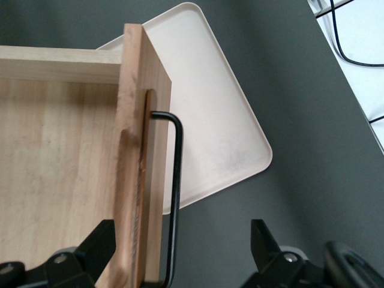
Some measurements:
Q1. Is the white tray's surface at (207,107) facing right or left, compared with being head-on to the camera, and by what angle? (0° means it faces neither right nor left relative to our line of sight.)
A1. 3° left

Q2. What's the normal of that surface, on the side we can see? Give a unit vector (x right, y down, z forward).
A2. (-0.12, -0.04, -0.99)

